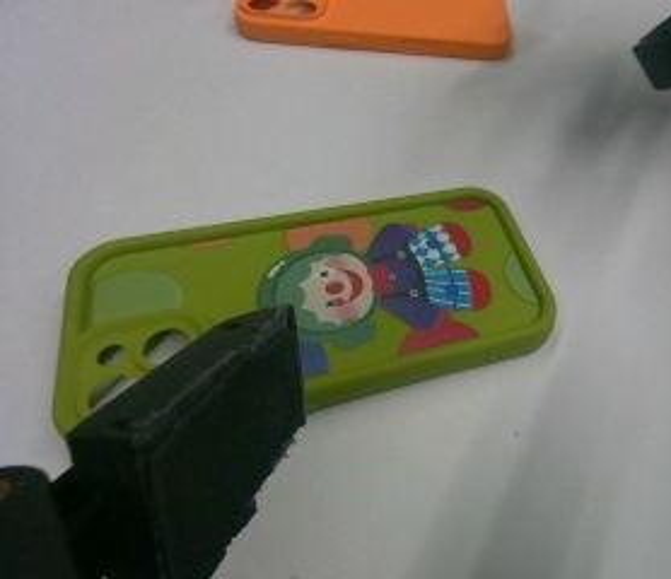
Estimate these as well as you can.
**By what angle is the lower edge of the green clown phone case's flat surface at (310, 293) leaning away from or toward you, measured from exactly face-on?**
toward me by 37 degrees

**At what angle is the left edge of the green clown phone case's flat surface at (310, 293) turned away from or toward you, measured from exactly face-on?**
away from me by 10 degrees

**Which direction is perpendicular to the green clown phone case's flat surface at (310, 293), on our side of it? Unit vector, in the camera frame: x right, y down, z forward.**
(-0.10, -0.61, -0.79)

